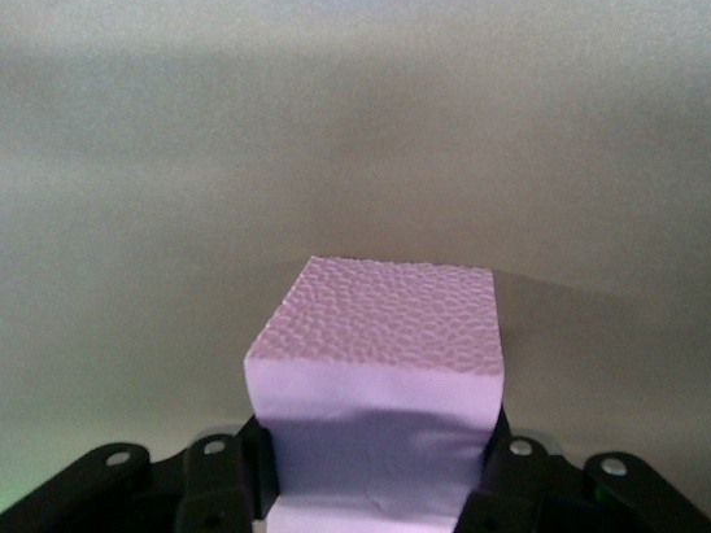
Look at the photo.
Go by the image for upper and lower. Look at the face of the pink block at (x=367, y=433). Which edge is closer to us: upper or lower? Upper
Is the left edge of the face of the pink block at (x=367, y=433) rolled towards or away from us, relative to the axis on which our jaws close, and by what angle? 4 deg away
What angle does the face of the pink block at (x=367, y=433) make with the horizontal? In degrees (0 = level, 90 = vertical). 2 deg
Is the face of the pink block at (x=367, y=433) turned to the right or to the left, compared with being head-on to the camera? Left
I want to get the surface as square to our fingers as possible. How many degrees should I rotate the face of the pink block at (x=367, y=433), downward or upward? Turn it 17 deg up
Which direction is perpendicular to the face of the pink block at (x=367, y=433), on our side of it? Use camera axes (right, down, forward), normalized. (-0.18, 0.45, -0.88)
